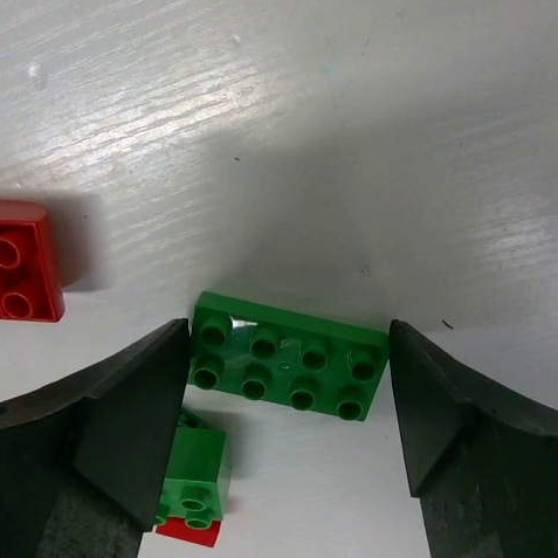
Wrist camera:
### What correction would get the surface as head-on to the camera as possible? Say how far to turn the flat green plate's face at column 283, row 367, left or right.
Turn it right by 5 degrees.

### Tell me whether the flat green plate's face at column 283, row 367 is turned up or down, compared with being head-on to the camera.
Down.

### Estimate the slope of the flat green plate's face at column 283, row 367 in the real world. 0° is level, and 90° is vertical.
4 degrees.

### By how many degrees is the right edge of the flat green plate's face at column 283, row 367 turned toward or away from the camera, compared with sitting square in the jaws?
Toward the camera by 1 degree.

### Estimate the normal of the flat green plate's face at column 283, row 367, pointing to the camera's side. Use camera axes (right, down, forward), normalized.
(-0.08, 0.36, -0.93)

